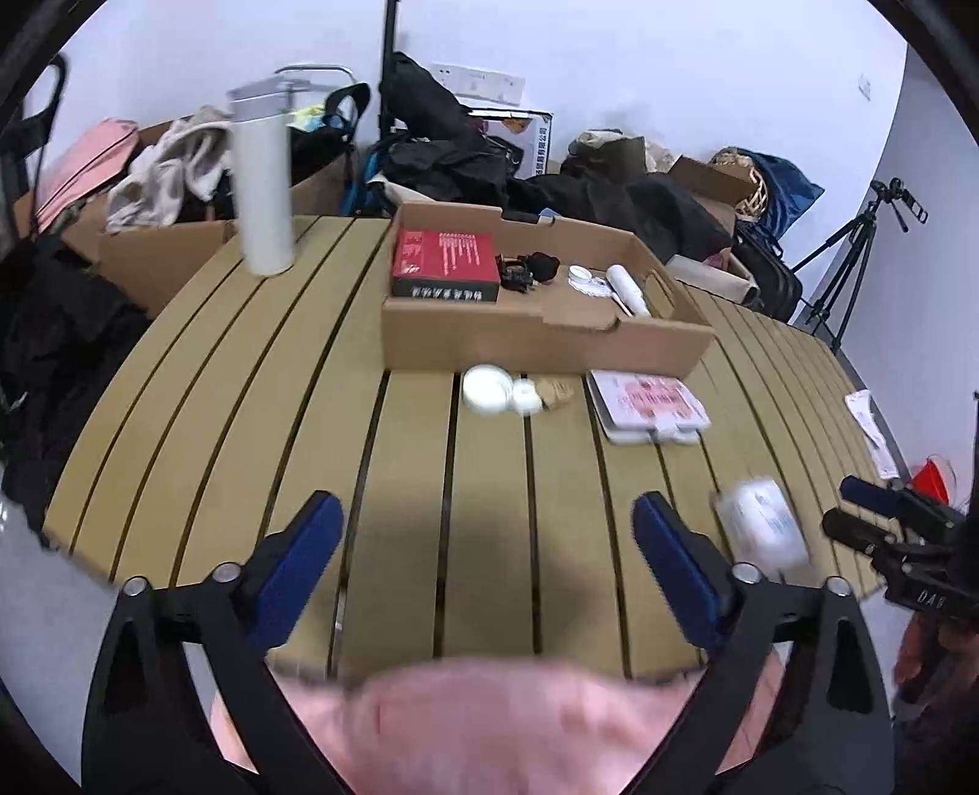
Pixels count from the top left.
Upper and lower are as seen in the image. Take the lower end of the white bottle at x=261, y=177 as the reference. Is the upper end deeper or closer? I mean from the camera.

closer

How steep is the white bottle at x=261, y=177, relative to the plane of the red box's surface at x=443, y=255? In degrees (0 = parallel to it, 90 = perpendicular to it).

88 degrees

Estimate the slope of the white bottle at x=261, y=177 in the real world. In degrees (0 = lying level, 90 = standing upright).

89 degrees

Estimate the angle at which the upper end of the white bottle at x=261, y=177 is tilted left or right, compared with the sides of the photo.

3 degrees left

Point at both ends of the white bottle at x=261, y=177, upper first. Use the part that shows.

x=262, y=79 and x=271, y=275

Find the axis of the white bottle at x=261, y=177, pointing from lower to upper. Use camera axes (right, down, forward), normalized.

(0.21, -0.64, -0.74)

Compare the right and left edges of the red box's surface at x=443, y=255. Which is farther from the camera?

right

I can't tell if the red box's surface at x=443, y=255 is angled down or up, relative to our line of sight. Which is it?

up

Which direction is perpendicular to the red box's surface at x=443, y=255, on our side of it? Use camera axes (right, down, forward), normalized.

(0.19, -0.62, -0.77)

